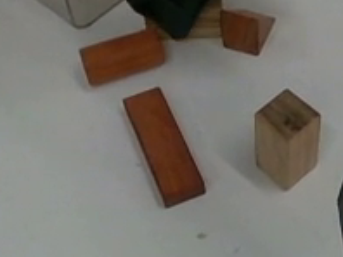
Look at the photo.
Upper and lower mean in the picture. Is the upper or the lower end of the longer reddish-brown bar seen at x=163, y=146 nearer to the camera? lower
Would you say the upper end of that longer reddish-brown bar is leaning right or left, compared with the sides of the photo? left
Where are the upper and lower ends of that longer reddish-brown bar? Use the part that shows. x=141, y=92 and x=186, y=201
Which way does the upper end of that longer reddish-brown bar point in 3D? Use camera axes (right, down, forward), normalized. [-0.33, -0.76, 0.56]
